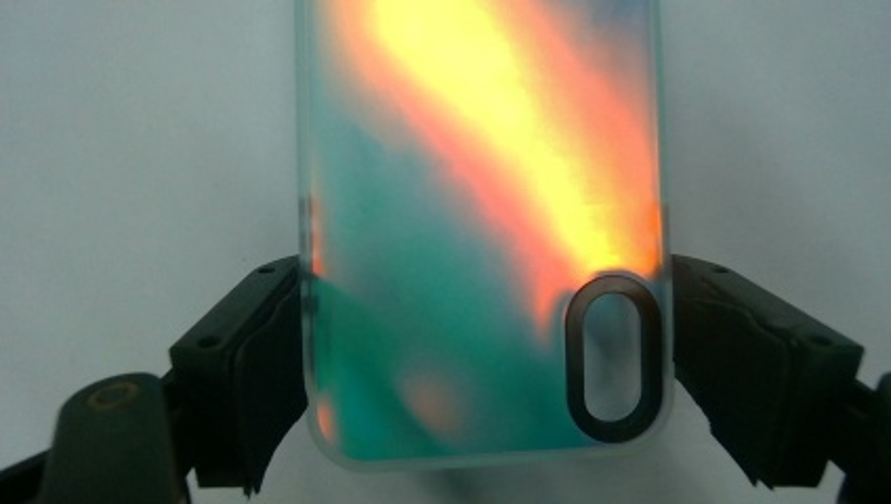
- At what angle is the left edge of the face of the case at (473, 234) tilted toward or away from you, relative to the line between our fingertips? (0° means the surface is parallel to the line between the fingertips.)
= Toward by 3°.
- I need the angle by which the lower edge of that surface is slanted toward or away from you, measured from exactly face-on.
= Toward by 6°.
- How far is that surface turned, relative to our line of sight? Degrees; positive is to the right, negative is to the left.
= 7
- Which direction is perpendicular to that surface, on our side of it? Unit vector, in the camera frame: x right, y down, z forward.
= (0.05, -0.07, -1.00)
